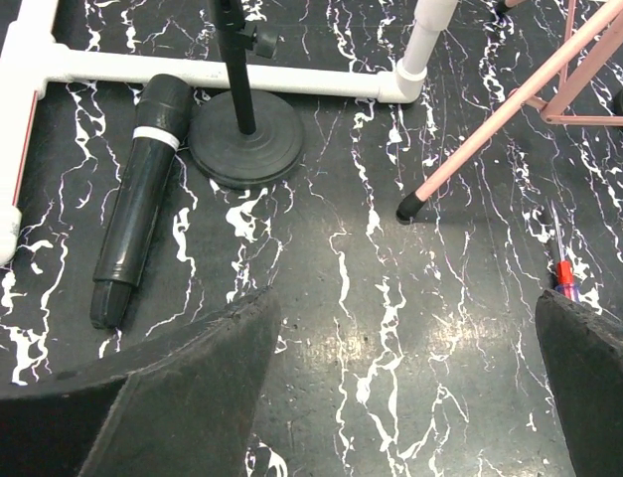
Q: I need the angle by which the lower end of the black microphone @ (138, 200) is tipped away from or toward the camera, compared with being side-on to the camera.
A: Toward by 19°
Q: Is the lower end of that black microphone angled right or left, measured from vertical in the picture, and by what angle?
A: Left by 18°
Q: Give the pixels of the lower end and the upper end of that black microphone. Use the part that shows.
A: (98, 327) and (177, 78)
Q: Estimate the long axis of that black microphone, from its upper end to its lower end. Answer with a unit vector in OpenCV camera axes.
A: [-0.15, 0.94, -0.31]
